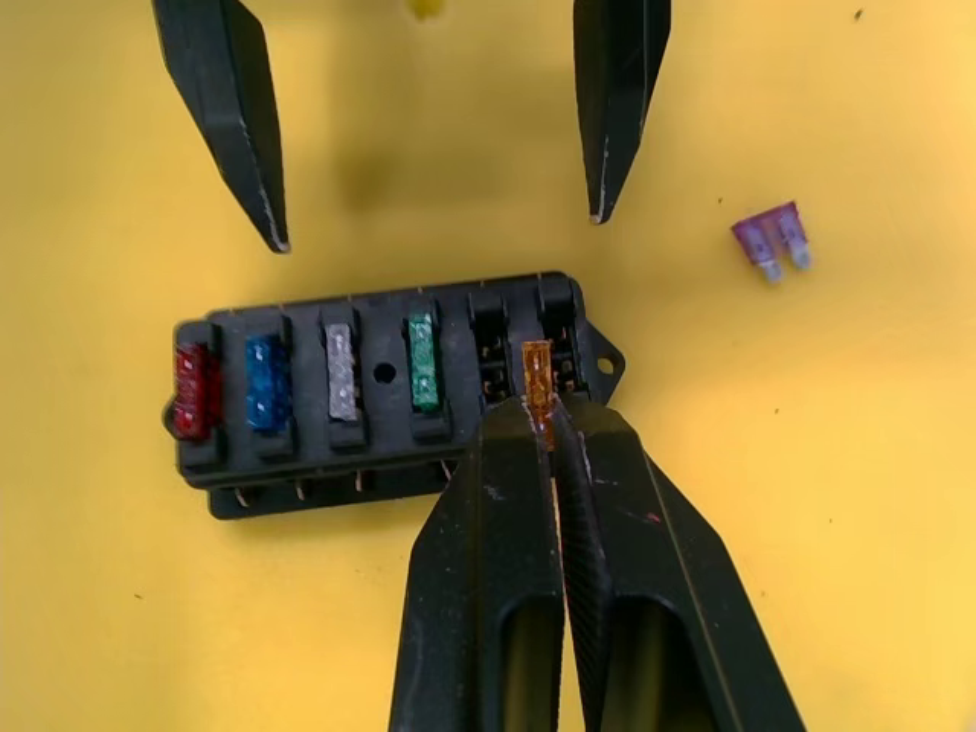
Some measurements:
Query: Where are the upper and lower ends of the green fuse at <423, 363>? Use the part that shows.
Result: <420, 313> and <426, 412>
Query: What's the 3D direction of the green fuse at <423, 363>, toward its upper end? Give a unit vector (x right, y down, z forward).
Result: x=-0.08, y=-0.97, z=0.24
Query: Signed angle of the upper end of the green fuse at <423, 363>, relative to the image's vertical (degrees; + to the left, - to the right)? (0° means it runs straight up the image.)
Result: 3
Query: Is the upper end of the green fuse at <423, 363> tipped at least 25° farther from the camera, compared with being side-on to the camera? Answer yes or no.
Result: No.
